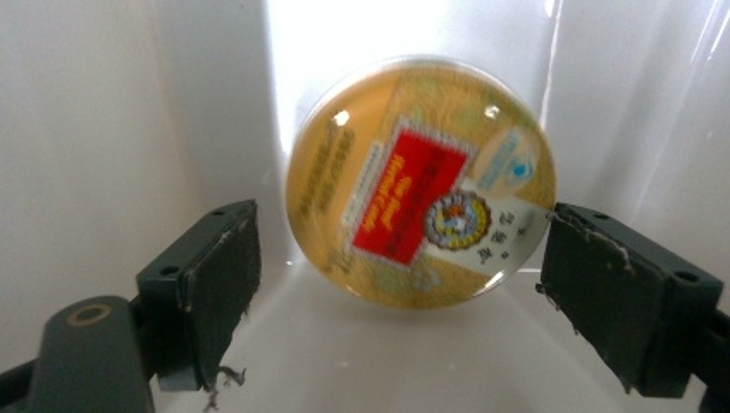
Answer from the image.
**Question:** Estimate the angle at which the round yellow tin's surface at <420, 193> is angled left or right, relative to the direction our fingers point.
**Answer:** left by 3 deg

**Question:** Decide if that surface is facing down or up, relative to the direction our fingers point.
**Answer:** down

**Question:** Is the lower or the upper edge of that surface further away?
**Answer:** lower

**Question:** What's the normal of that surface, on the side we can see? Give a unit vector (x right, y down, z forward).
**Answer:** x=-0.04, y=0.45, z=-0.89

